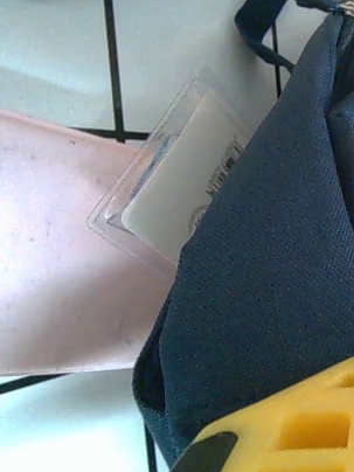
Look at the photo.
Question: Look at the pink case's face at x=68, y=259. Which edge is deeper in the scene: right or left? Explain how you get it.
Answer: Normal (right, down, forward): [0.46, -0.02, -0.89]
Result: Right

